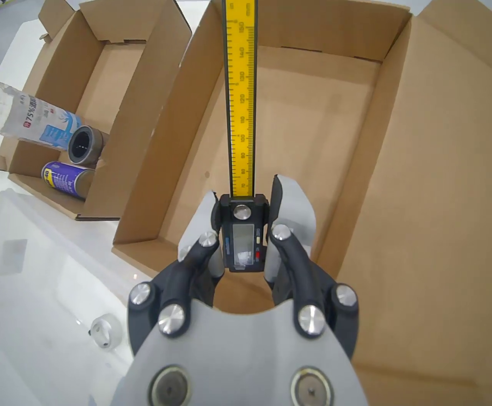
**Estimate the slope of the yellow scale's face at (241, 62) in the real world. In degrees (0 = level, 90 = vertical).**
39 degrees

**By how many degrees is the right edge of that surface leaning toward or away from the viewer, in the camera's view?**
2 degrees away

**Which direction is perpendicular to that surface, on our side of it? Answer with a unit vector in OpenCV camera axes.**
(0.05, 0.51, -0.86)

